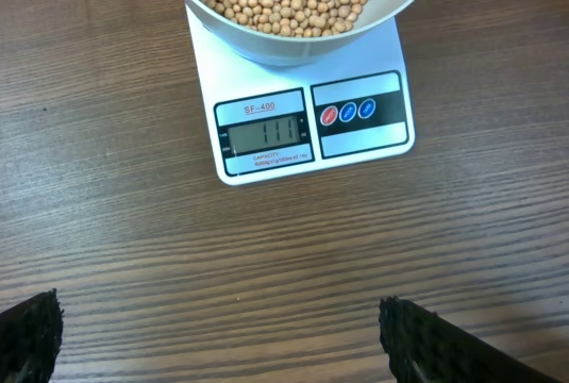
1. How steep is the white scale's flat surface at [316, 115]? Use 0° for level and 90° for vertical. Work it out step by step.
Normal (right, down, forward): x=0.15, y=0.05, z=-0.99
Up: x=0.15, y=-0.04, z=-0.99
Result: 5 degrees
